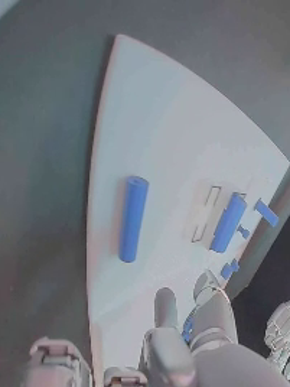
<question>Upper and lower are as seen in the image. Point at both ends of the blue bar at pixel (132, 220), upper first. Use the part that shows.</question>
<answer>(139, 177) and (126, 262)</answer>
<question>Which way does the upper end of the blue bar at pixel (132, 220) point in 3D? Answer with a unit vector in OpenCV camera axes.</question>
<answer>x=0.20, y=-0.93, z=-0.32</answer>
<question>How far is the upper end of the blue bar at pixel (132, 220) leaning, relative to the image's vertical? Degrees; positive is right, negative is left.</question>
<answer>8</answer>
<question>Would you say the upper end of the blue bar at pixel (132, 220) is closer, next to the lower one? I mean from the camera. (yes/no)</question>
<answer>yes</answer>
